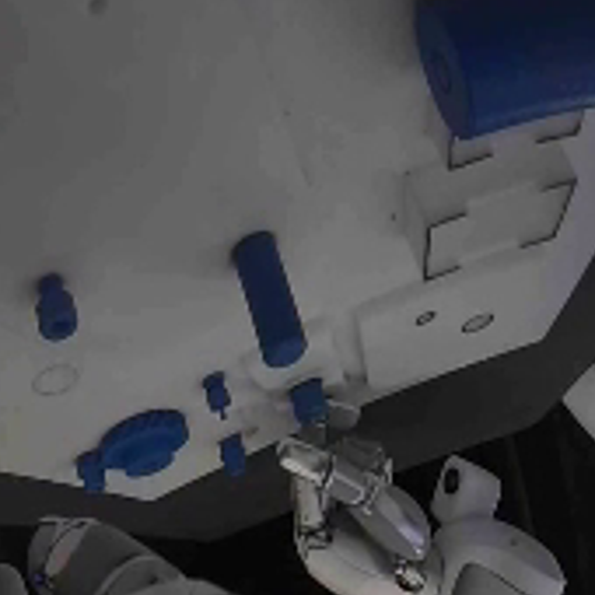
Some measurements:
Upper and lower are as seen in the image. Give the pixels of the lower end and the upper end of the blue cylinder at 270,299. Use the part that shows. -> 290,365 and 249,234
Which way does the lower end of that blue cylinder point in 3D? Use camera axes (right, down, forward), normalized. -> [0.32, 0.85, -0.41]
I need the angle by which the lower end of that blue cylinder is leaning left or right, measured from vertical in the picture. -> 17° right.
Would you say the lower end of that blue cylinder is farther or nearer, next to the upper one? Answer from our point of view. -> Nearer.
